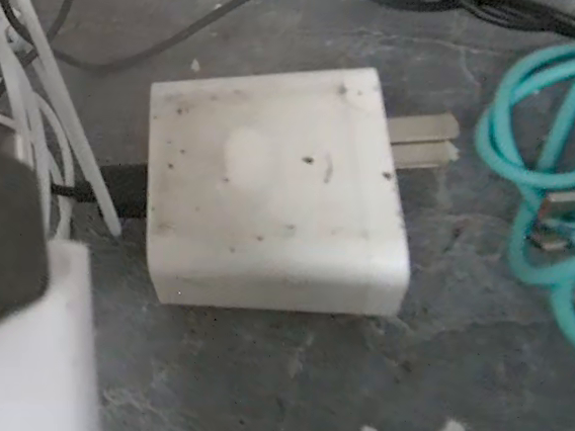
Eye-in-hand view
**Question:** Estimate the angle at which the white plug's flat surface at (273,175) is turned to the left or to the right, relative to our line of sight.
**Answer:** left by 1 degree

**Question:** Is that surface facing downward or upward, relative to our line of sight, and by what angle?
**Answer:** up by 28 degrees

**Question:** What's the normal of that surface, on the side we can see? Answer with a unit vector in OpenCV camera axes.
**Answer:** [0.00, -0.42, -0.91]

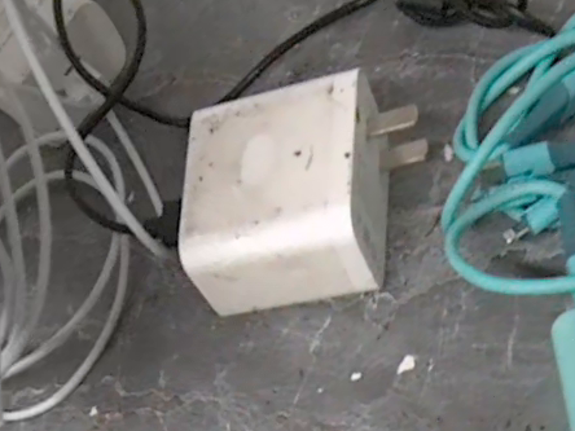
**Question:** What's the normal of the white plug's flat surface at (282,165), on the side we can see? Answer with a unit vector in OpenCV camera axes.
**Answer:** [-0.40, -0.60, -0.69]

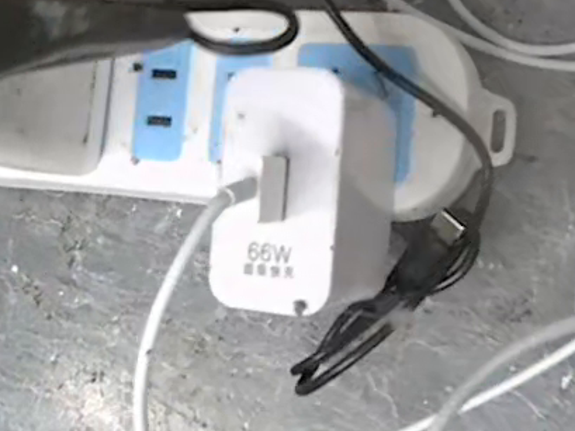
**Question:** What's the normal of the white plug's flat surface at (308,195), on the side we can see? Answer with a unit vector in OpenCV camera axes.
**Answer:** [-0.29, -0.01, -0.96]

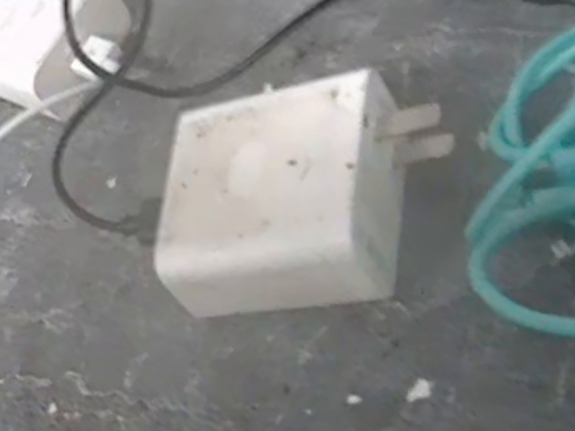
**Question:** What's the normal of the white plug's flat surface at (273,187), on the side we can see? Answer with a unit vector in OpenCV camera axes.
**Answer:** [-0.41, -0.51, -0.75]

